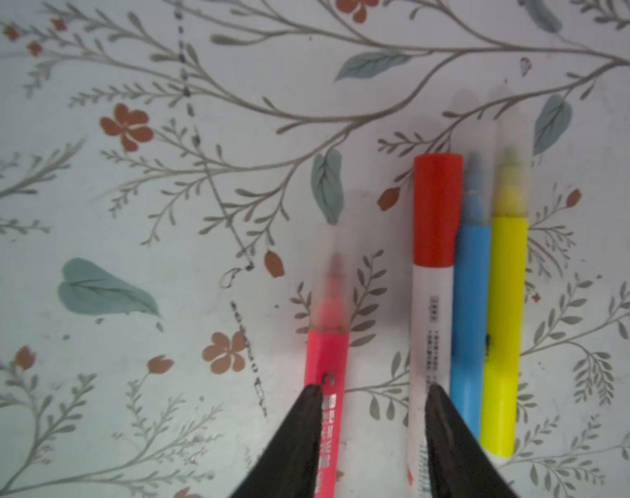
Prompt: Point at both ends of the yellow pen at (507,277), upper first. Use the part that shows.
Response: (517,113) and (496,455)

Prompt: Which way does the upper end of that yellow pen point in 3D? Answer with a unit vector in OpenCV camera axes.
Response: [0.00, -0.99, -0.11]

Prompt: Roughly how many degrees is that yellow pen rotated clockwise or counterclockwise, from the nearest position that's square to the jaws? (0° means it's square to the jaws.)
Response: 1° clockwise

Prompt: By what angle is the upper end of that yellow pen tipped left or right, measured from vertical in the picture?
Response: 3° right

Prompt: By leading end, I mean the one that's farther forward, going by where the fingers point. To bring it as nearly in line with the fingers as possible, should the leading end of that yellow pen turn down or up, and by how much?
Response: turn it 68° down

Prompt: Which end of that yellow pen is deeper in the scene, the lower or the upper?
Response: lower

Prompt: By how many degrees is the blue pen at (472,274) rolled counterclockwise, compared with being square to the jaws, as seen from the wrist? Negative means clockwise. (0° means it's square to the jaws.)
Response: -2

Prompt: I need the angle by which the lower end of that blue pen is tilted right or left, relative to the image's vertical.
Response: 3° left

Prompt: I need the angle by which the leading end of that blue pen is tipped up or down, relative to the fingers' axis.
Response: 68° up

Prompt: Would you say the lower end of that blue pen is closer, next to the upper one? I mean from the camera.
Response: nope

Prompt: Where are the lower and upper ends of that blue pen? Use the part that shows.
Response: (463,434) and (480,127)

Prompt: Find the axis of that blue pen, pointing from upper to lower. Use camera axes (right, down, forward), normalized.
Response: [-0.01, 0.99, 0.11]

